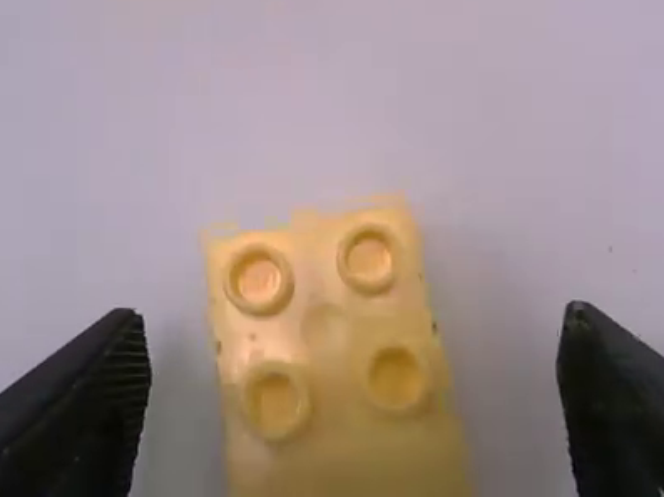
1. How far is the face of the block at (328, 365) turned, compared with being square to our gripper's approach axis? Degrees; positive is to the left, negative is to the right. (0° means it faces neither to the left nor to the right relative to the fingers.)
-3
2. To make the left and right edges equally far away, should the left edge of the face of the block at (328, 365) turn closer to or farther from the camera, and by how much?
0°
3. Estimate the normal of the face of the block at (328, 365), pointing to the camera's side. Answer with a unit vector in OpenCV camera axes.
[0.00, -0.04, -1.00]
